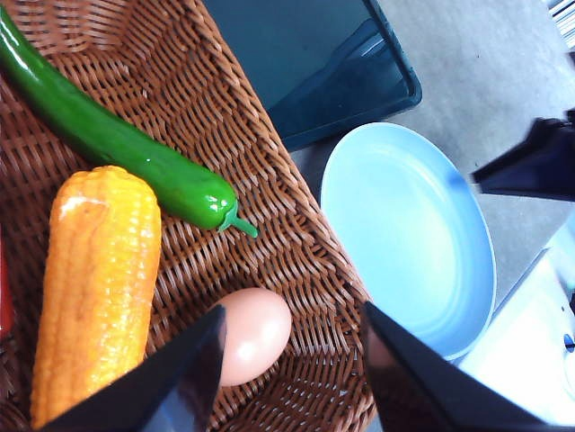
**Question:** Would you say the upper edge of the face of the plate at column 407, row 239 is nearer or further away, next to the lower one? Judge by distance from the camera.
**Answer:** further away

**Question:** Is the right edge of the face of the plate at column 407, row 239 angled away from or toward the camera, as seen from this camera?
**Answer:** away

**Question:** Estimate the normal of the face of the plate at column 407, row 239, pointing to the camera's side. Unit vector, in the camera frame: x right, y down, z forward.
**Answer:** x=0.51, y=-0.31, z=-0.80

